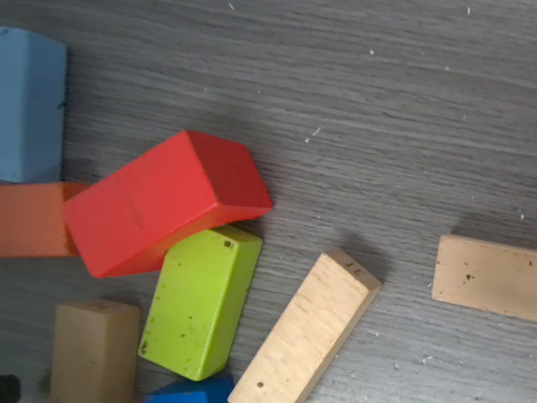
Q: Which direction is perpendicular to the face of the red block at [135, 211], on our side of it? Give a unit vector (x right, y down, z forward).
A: x=-0.61, y=0.03, z=-0.79
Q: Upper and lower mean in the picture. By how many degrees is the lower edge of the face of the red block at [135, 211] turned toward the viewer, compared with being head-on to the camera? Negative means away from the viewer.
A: -5
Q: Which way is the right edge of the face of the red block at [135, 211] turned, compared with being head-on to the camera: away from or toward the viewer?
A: toward
